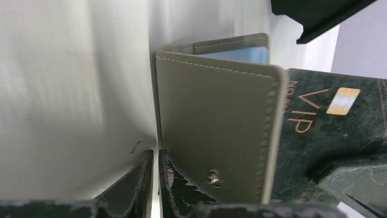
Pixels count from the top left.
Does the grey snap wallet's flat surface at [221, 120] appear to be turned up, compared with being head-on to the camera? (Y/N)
N
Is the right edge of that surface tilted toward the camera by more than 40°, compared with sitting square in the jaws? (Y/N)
Y
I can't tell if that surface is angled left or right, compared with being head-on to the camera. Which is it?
Left.
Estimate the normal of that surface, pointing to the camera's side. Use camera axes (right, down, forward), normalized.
(-0.79, 0.24, -0.57)
